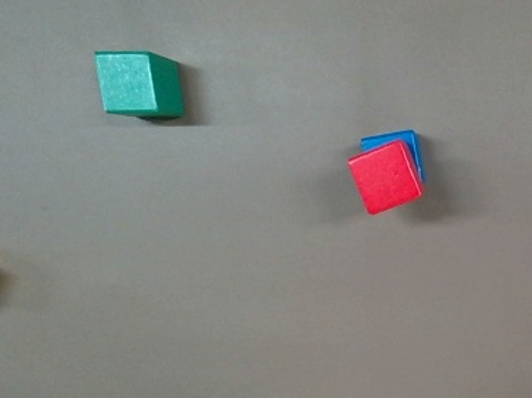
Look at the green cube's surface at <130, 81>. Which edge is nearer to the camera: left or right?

Right.

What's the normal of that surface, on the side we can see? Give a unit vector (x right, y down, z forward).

(-0.27, 0.08, -0.96)

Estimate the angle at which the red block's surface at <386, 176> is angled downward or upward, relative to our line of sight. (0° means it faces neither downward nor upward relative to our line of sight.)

2° down.

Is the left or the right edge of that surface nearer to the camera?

Right.

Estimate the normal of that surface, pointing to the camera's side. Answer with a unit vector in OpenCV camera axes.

(-0.34, 0.08, -0.94)

